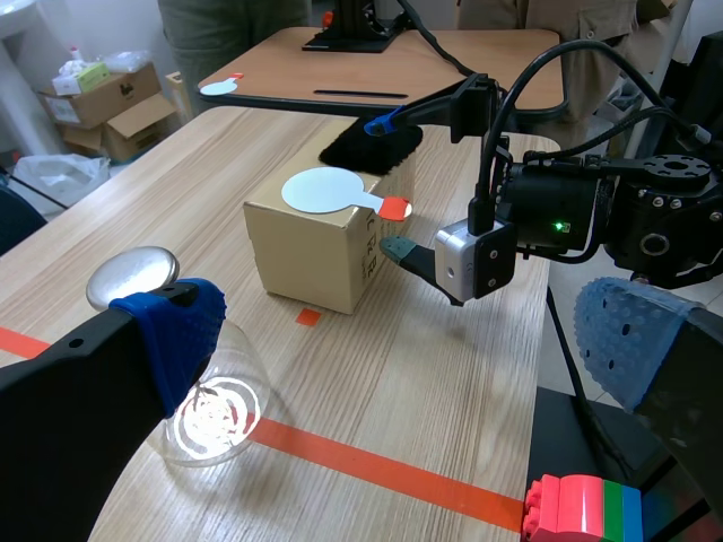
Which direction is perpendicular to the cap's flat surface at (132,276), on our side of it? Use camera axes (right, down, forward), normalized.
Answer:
x=-0.07, y=-0.71, z=-0.70
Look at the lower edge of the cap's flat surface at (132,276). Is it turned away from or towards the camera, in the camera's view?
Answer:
Towards.
